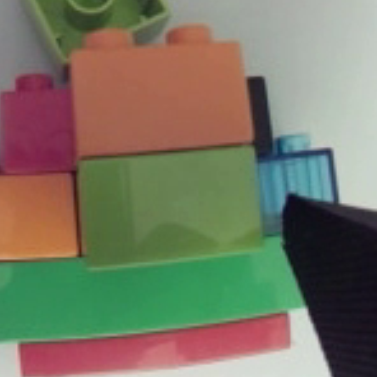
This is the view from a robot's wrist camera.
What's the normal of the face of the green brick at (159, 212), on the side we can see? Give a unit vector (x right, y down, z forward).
(0.11, 0.07, -0.99)
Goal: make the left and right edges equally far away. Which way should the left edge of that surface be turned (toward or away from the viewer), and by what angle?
turn it 4° away from the viewer
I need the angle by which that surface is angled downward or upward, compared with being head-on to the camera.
6° down
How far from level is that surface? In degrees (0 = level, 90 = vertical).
8°
